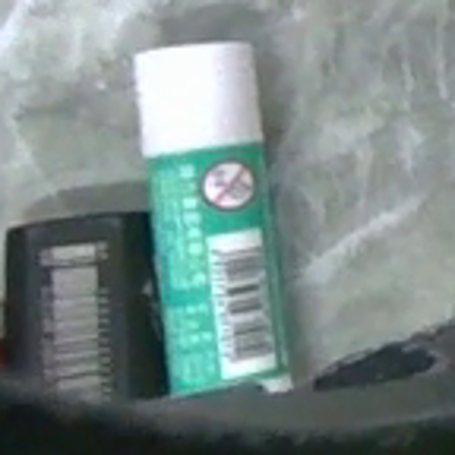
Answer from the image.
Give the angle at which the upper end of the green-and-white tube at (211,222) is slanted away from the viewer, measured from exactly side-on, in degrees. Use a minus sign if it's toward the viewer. 0
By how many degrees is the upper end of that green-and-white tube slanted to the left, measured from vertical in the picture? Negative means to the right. 9
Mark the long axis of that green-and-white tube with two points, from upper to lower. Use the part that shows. (184,45) and (239,401)
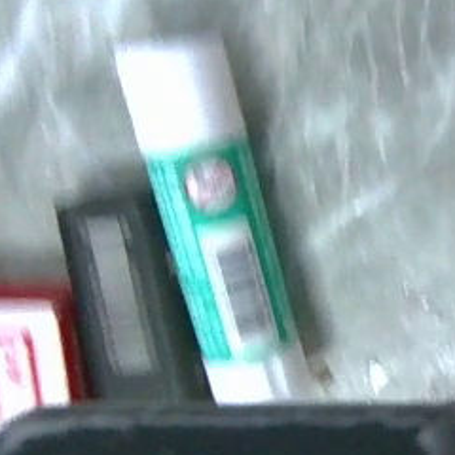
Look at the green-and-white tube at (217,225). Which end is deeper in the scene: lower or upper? lower
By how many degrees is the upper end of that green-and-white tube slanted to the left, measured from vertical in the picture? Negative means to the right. 15
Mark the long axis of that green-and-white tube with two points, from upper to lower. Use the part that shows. (168,39) and (267,407)
